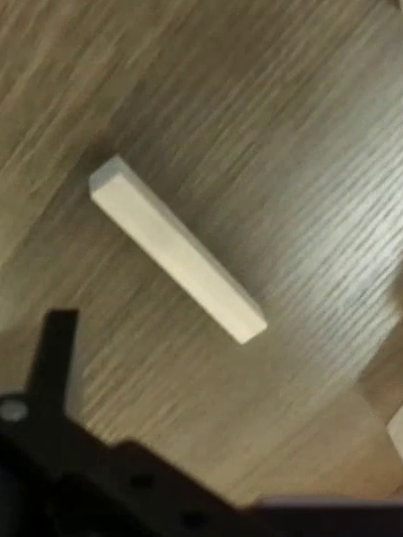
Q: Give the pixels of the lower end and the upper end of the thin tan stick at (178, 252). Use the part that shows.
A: (259, 336) and (97, 168)
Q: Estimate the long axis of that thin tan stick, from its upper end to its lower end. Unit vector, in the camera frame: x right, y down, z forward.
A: x=0.58, y=0.60, z=0.55
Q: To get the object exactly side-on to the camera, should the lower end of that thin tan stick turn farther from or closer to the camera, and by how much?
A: Turn it closer to the camera by 32°.
